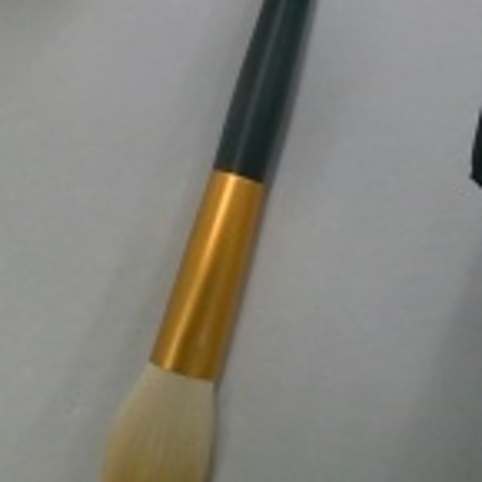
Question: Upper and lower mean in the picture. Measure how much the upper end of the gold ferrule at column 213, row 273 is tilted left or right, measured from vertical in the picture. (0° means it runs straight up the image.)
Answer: 16° right.

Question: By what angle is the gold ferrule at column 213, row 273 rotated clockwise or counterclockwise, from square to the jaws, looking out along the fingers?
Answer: 18° clockwise.

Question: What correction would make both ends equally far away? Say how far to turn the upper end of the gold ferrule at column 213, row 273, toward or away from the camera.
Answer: Turn it 3° away from the camera.

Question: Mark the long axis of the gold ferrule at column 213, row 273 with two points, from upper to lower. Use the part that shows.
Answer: column 240, row 177 and column 184, row 375

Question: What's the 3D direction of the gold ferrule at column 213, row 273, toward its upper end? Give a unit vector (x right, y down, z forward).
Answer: x=0.28, y=-0.96, z=0.00

